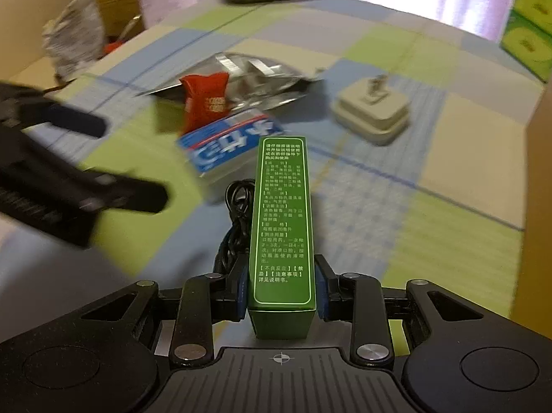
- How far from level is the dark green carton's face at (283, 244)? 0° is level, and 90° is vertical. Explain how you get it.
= Normal (right, down, forward): (0.01, -0.59, -0.81)
Up: (-0.04, -0.58, -0.81)
Result: 3°.
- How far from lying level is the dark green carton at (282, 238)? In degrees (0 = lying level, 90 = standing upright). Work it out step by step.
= Ends: lower (280, 339); upper (283, 136)
Axis, upper to lower (right, down, forward): (-0.02, 0.81, -0.59)
Up: (-0.04, -0.58, -0.81)
Result: 1°.
